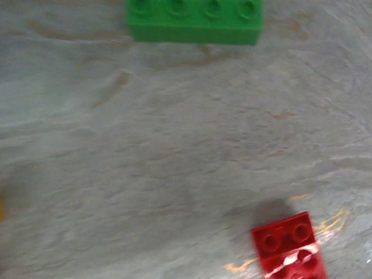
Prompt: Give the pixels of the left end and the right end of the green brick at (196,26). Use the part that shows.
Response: (127,25) and (262,27)

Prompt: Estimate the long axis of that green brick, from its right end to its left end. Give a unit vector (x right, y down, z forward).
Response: [-1.00, 0.04, 0.07]

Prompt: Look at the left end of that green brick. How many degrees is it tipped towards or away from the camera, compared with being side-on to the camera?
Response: 1° away from the camera.

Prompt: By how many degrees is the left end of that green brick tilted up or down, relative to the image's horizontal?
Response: 1° up.

